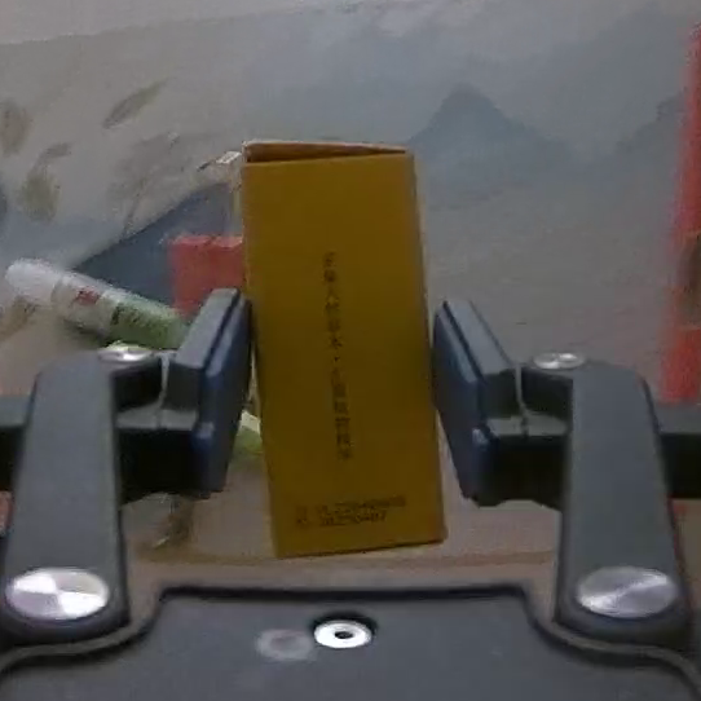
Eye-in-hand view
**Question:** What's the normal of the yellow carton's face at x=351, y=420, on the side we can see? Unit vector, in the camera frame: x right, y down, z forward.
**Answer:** (0.07, 0.16, -0.99)

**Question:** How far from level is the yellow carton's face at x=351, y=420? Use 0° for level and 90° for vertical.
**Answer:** 43 degrees

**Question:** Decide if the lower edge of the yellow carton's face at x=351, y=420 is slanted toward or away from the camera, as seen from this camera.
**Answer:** away from the camera

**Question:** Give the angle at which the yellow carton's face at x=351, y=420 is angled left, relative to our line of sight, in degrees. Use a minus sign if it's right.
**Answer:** -4

